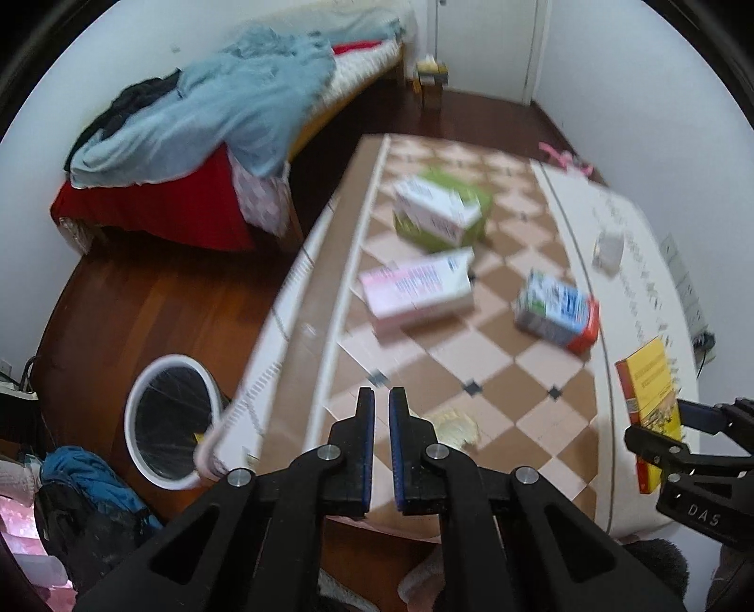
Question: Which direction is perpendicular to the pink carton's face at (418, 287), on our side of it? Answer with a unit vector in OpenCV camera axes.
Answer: x=-0.02, y=-0.49, z=-0.87

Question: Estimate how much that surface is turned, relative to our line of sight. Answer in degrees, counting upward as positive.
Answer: 33

